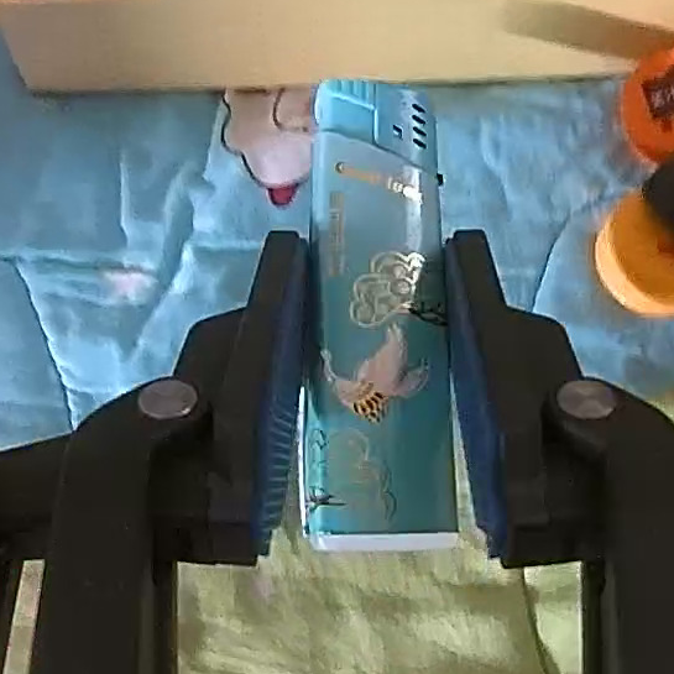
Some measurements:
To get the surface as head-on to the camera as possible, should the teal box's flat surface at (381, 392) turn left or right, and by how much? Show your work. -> Normal (right, down, forward): x=0.07, y=-0.18, z=-0.98
Result: Turn it left by 7°
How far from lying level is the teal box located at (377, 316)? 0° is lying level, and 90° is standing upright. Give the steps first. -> Ends: upper (376, 80); lower (379, 550)
Axis, lower to upper (right, down, forward): x=0.02, y=-0.97, z=0.23
Up: x=0.03, y=-0.39, z=-0.92
Result: 9°
